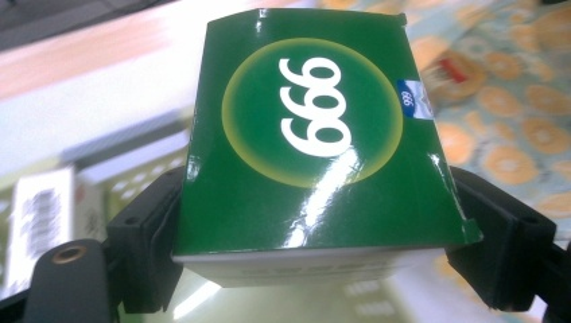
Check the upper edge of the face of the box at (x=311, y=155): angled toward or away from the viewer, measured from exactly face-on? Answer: away
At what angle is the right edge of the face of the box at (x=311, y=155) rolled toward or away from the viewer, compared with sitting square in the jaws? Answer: away by 1 deg
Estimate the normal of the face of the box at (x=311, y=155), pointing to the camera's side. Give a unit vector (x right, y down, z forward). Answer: (0.01, -0.44, -0.90)
